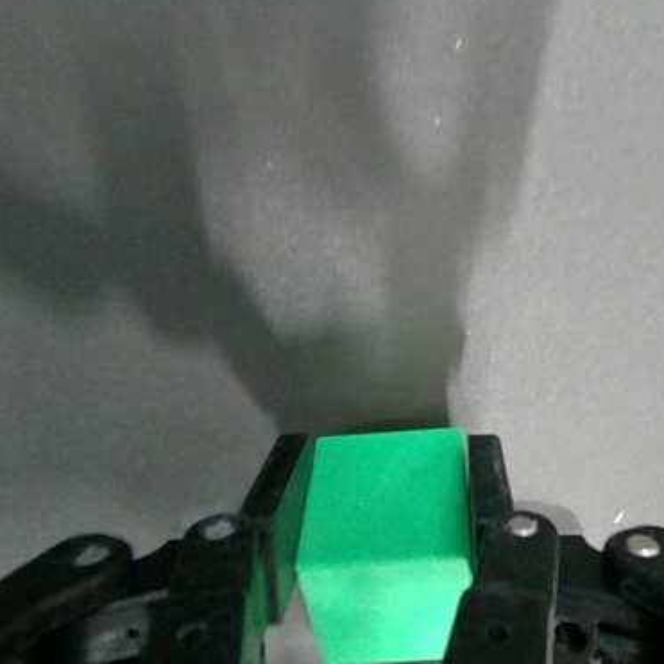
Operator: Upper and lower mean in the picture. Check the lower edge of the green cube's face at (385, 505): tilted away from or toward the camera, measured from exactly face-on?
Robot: Toward the camera.
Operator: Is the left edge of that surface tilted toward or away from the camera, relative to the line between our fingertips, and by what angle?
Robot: 0°.
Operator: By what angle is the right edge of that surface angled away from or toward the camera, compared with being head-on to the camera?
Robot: Toward the camera by 4°.
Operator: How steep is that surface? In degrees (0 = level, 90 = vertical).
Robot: 86°.
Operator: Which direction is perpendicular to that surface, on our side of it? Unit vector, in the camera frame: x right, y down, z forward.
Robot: [-0.10, -0.74, -0.66]
